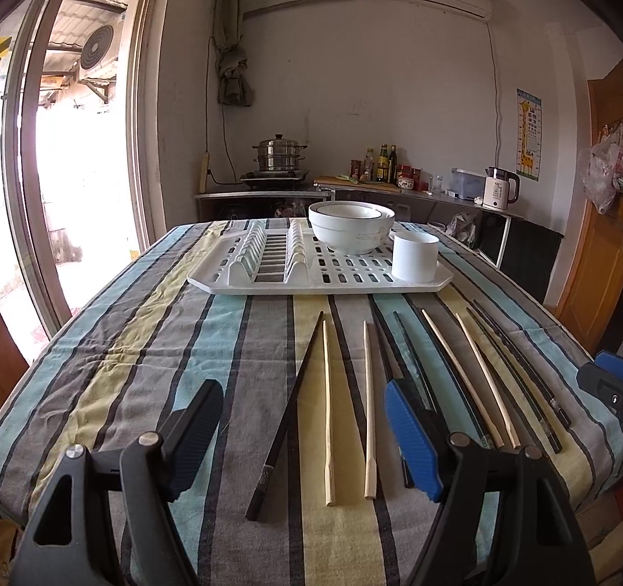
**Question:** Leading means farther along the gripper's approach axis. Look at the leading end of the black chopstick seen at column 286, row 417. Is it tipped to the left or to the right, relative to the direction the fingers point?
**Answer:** right

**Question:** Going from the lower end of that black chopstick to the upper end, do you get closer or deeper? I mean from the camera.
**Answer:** deeper

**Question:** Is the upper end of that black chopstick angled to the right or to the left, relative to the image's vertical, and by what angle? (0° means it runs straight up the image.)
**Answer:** 19° right

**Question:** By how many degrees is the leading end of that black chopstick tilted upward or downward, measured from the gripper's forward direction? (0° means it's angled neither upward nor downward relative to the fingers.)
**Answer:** 15° up

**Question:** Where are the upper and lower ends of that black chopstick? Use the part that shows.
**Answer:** column 322, row 311 and column 249, row 520

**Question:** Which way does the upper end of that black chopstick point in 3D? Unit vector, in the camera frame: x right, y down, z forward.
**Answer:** x=0.19, y=-0.44, z=0.88

